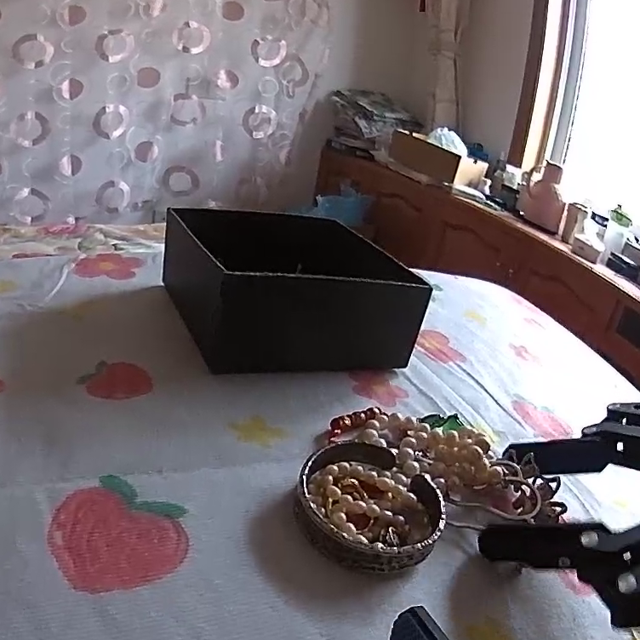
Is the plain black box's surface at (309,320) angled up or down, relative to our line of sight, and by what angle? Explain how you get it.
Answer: Normal (right, down, forward): x=0.41, y=0.47, z=-0.78
Result: down by 31 degrees
